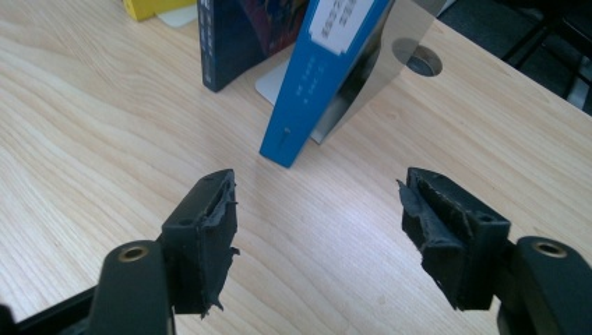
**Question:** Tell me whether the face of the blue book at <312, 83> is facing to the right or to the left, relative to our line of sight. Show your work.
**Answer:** Normal (right, down, forward): x=-0.42, y=0.77, z=-0.48
Result: to the left

